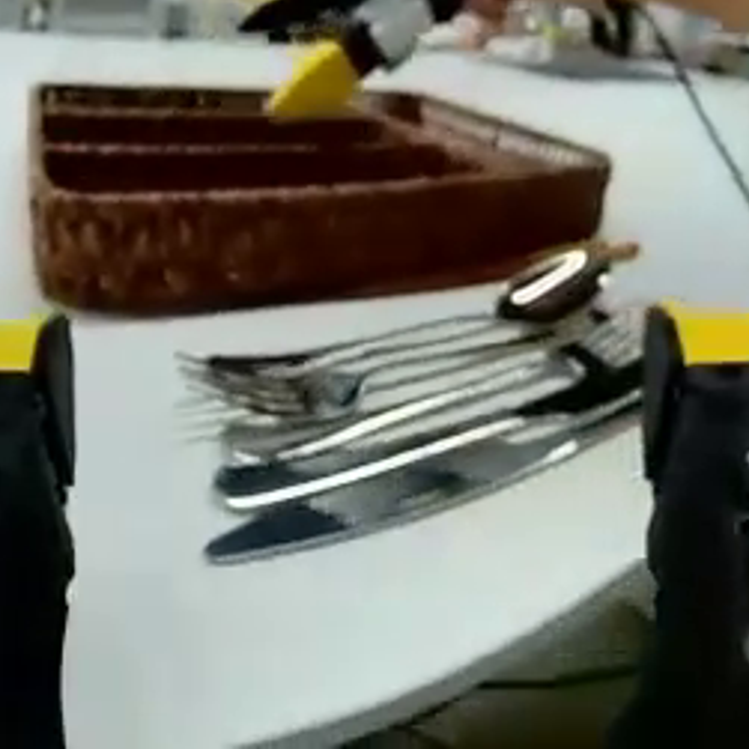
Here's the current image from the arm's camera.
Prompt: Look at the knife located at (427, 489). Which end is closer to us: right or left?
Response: The left end

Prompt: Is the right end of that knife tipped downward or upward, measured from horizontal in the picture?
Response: Upward

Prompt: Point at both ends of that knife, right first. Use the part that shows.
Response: (639, 400) and (203, 542)

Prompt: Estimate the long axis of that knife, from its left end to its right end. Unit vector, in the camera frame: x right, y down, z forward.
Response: x=0.87, y=-0.18, z=0.45

